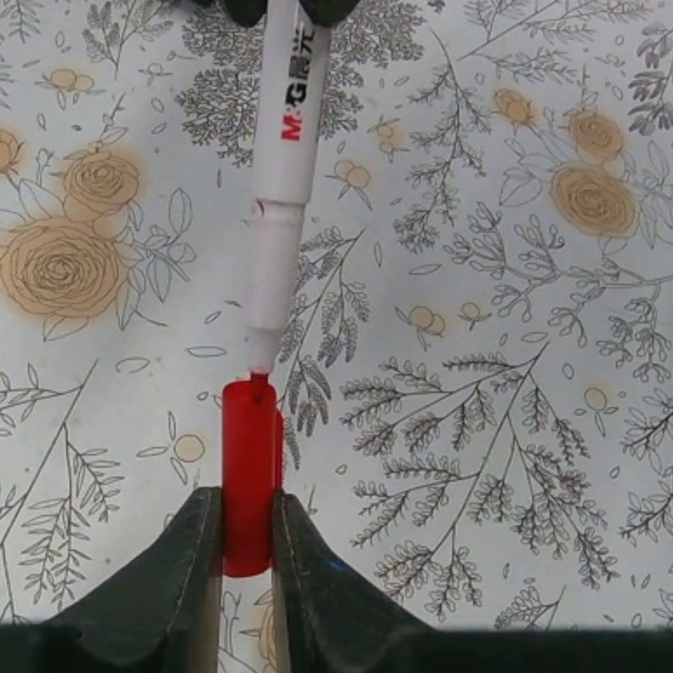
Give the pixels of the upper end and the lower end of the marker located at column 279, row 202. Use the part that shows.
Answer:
column 299, row 1 and column 262, row 375
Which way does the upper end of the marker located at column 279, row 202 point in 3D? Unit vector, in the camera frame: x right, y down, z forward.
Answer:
[0.13, -0.94, -0.30]
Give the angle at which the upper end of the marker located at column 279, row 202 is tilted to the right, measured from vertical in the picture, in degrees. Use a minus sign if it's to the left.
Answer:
6
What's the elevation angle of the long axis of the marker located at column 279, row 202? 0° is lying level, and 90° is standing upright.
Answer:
49°
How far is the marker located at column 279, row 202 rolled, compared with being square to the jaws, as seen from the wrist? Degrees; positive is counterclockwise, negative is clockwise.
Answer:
-5
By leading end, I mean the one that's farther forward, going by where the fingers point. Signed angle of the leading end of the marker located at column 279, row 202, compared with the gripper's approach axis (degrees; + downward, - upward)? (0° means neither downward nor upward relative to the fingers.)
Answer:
-65
